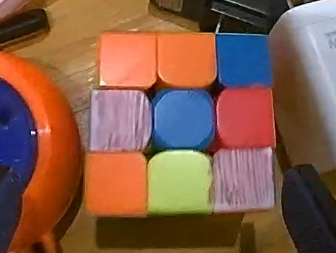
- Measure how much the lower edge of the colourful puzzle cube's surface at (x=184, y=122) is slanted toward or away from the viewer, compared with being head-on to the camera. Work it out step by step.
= Normal (right, down, forward): x=0.06, y=-0.19, z=-0.98
Result: 12 degrees toward
